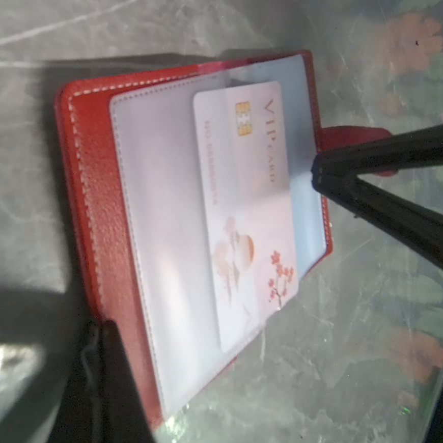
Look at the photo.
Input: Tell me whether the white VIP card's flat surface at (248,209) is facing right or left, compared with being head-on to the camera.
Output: Right
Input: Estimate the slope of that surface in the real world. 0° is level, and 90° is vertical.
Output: 1 degree
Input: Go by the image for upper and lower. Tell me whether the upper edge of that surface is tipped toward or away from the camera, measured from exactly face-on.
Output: Toward
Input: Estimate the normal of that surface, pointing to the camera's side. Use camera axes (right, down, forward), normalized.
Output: x=0.81, y=0.12, z=-0.57
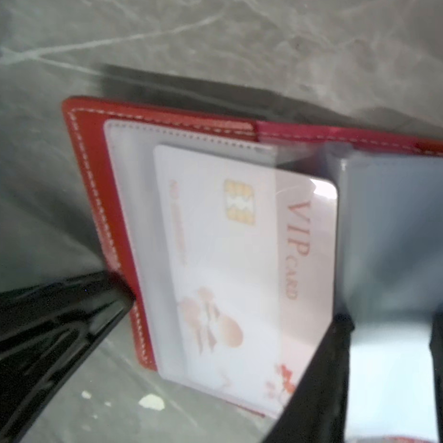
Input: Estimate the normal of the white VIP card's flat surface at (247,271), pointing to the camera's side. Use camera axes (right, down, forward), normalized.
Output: x=-0.56, y=0.47, z=-0.68
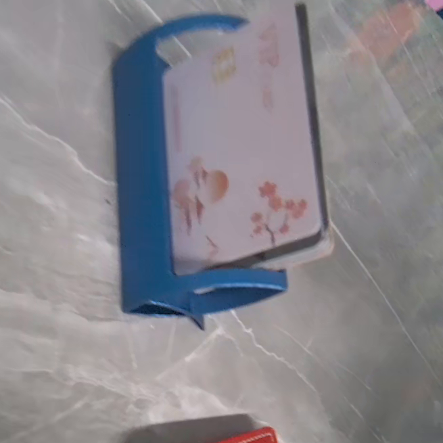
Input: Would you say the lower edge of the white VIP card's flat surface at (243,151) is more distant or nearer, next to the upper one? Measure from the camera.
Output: Nearer
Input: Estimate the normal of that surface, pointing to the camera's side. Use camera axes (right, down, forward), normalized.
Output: x=-0.32, y=-0.42, z=-0.85
